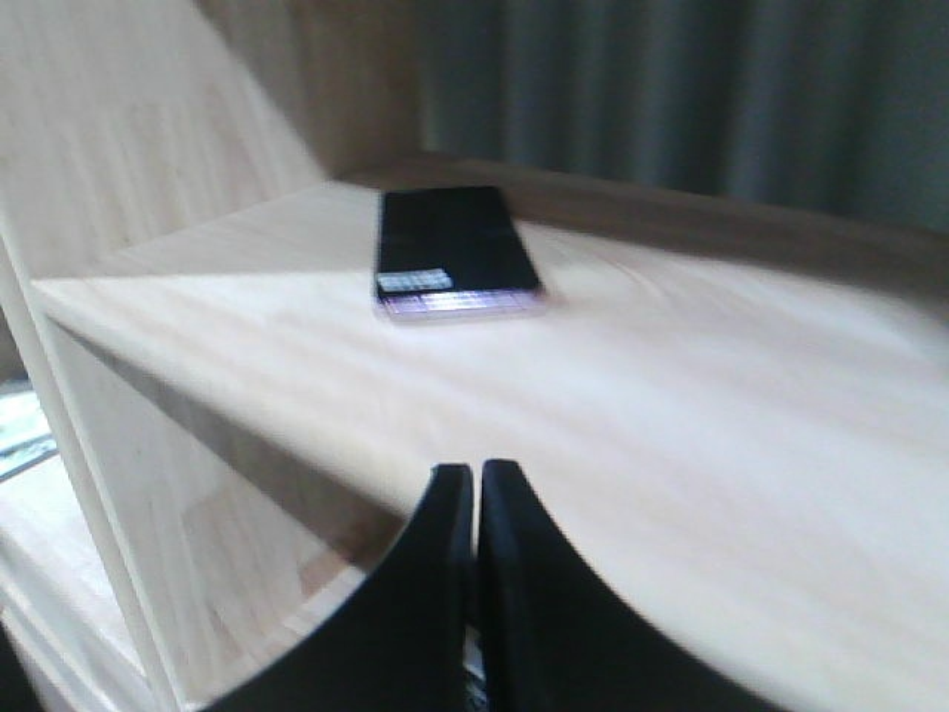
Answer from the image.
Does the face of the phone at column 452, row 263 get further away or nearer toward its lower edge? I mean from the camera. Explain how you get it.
Normal (right, down, forward): x=-0.04, y=-0.86, z=-0.50
Result: nearer
